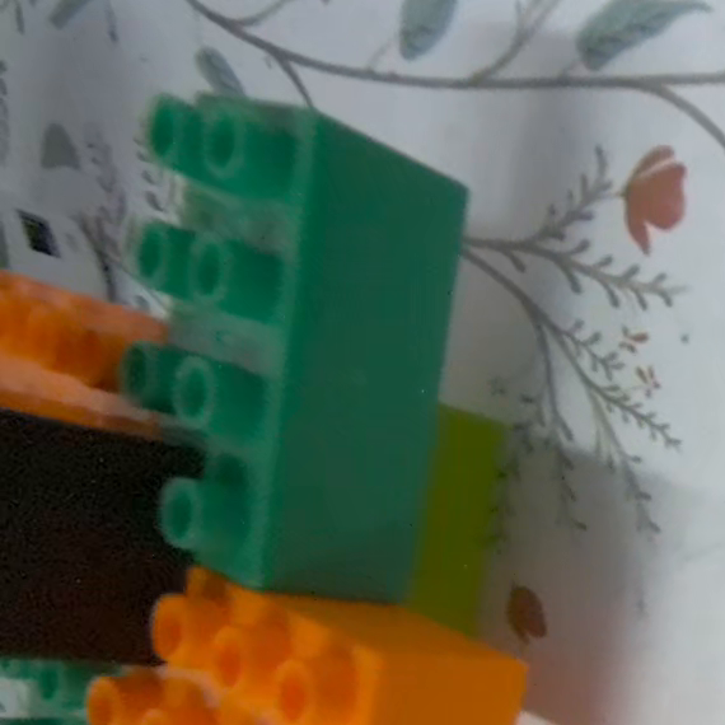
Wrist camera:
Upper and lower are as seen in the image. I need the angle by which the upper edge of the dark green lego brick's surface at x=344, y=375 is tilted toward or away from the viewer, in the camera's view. toward by 4 deg
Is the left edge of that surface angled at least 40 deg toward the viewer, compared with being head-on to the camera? no
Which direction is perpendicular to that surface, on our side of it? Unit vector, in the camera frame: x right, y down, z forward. x=0.32, y=0.06, z=-0.95
